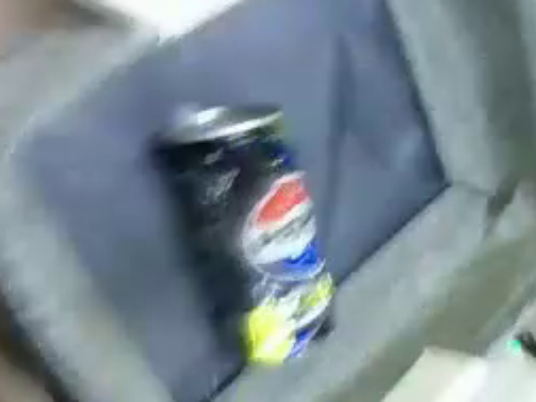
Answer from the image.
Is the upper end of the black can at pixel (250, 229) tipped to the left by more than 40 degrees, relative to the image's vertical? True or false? false
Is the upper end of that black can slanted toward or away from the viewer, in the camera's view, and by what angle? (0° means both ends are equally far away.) toward the viewer by 17 degrees
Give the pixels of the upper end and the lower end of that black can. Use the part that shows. (207, 103) and (294, 356)
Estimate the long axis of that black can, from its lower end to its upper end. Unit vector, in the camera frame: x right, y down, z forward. x=-0.30, y=-0.92, z=-0.26
